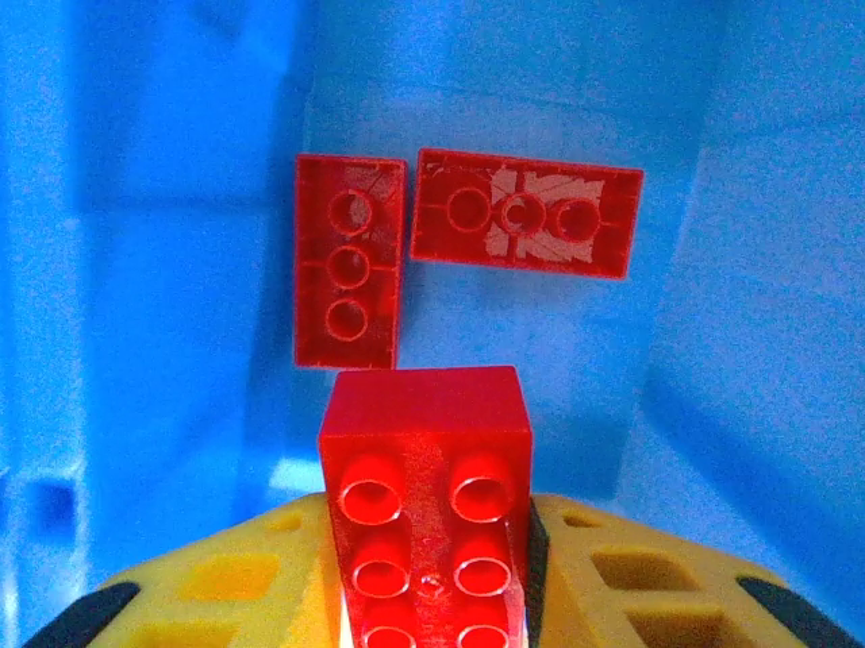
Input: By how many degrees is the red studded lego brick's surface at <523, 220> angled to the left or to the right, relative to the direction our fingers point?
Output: 2° to the left
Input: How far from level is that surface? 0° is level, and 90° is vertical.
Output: 3°
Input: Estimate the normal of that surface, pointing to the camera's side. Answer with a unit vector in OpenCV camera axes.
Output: [-0.02, 0.18, -0.98]
